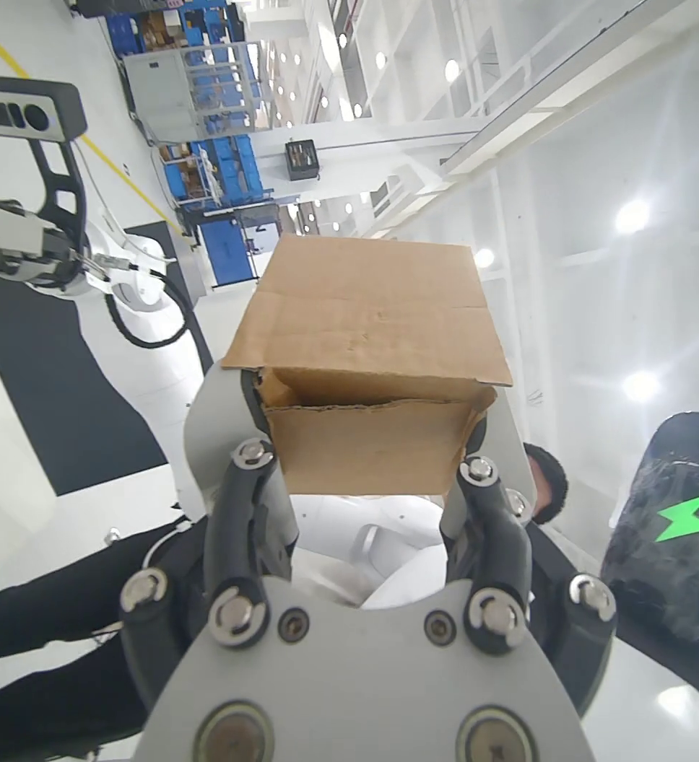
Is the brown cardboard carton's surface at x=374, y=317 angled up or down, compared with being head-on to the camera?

Up

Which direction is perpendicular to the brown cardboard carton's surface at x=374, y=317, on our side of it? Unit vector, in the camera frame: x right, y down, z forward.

x=0.00, y=-0.64, z=-0.77

